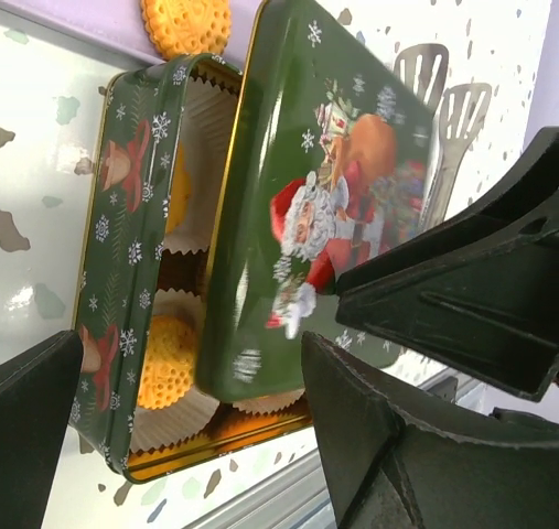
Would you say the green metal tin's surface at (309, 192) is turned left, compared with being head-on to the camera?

no

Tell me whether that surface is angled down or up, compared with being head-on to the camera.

down

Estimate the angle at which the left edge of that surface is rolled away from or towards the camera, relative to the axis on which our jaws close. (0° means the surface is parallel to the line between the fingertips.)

42° towards

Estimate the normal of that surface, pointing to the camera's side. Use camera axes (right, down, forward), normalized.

[0.78, 0.18, -0.59]

